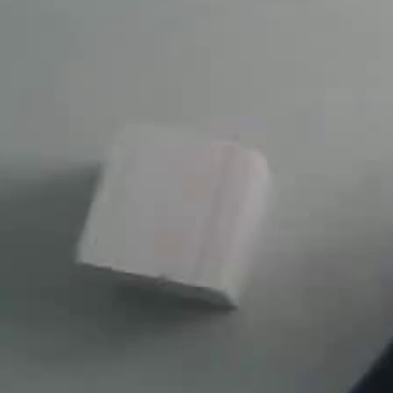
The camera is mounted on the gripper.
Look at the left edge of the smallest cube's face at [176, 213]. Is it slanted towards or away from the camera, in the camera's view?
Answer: Away.
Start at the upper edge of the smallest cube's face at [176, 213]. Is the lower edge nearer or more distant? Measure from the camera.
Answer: Nearer.
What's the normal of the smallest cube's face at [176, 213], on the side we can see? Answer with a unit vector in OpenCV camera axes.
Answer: [-0.12, -0.24, -0.96]
